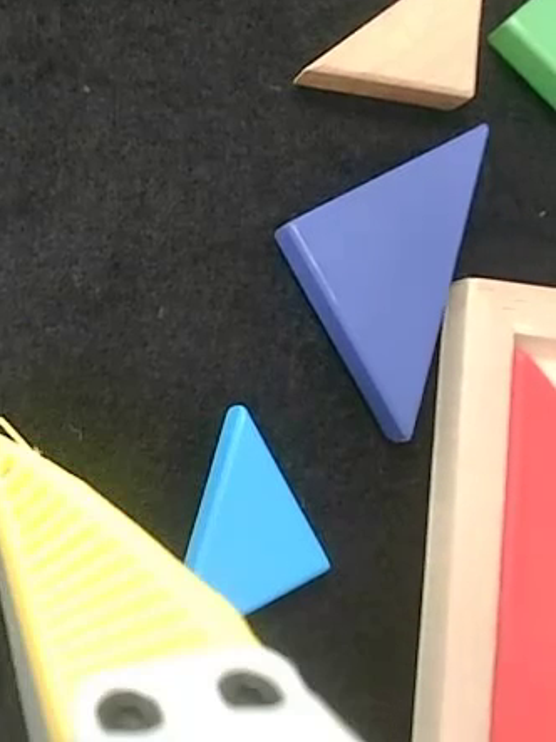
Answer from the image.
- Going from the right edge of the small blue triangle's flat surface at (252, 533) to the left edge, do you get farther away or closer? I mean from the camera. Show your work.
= Normal (right, down, forward): [0.33, -0.12, -0.94]
Result: closer
